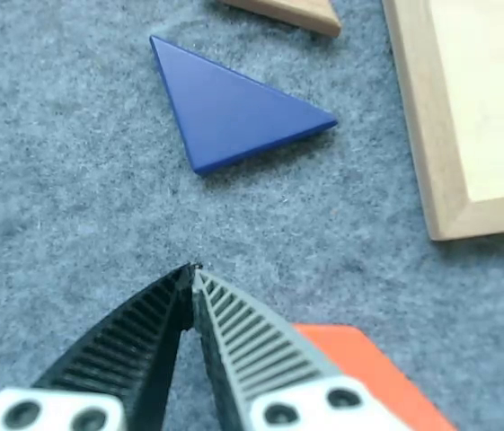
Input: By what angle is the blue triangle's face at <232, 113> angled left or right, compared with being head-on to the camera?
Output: 5° left
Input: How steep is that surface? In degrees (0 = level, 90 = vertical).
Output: 1°
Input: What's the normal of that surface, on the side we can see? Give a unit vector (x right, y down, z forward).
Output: (-0.04, -0.04, -1.00)
